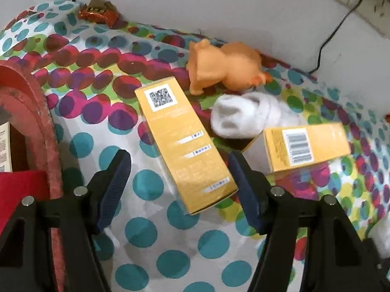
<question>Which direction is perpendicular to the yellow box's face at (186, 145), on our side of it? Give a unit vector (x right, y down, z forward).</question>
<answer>(0.12, -0.33, -0.94)</answer>
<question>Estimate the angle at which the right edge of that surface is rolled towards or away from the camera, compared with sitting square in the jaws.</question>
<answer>2 deg away from the camera</answer>
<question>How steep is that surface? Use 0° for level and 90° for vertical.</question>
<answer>2 deg</answer>
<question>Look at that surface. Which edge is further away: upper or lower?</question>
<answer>the upper edge</answer>
